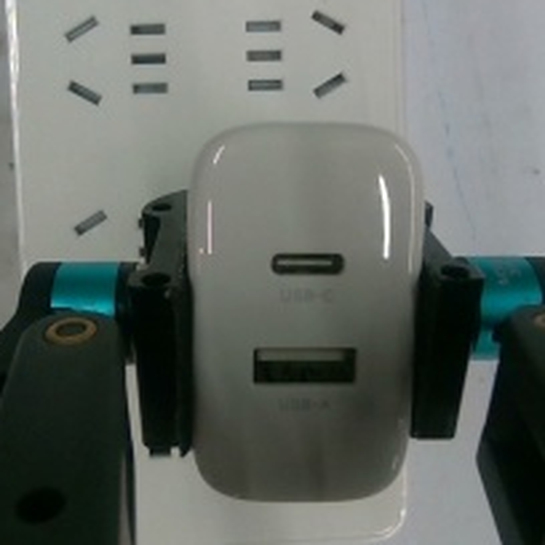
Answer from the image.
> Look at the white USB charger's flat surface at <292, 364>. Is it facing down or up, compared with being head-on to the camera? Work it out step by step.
Normal (right, down, forward): (0.03, 0.17, -0.99)
Result: Down.
